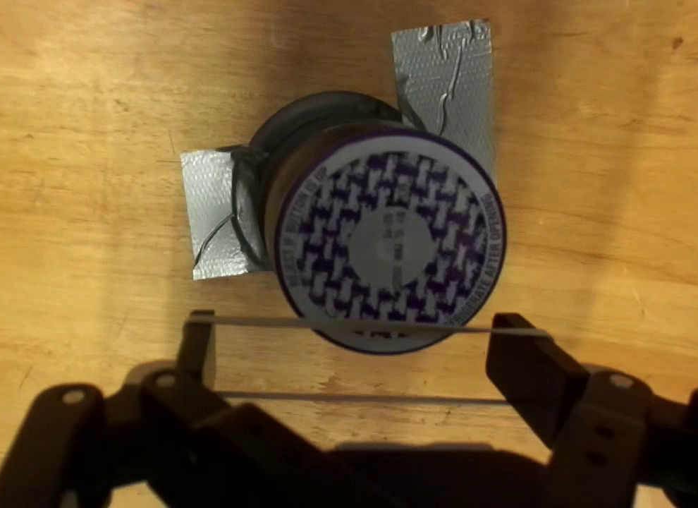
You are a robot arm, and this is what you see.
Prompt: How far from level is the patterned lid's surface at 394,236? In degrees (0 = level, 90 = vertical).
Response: 0 degrees

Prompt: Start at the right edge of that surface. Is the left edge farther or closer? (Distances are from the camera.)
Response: Closer

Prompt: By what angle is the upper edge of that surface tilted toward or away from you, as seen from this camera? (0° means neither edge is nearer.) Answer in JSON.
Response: {"direction": "toward", "degrees": 11}

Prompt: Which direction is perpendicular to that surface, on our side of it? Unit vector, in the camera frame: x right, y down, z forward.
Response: x=0.14, y=0.22, z=-0.97

